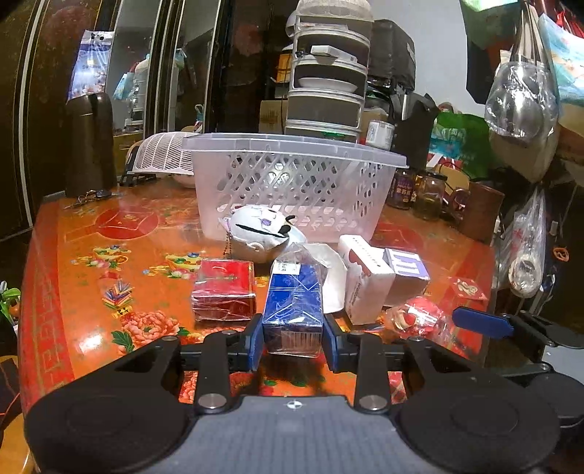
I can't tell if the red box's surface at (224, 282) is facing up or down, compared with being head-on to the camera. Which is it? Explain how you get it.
Normal (right, down, forward): (0.07, -0.91, -0.40)
Result: up
